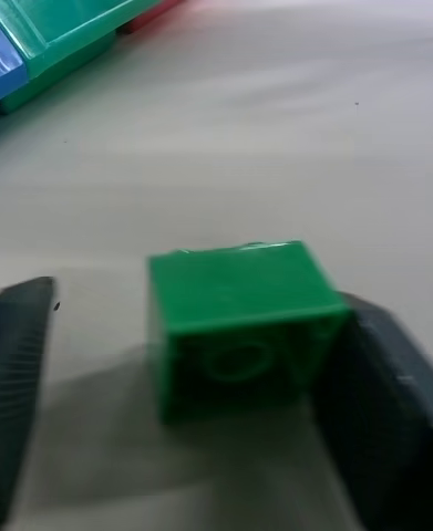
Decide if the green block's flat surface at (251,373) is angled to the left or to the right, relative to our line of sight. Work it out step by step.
Normal (right, down, forward): [0.21, 0.68, -0.71]
Result: right
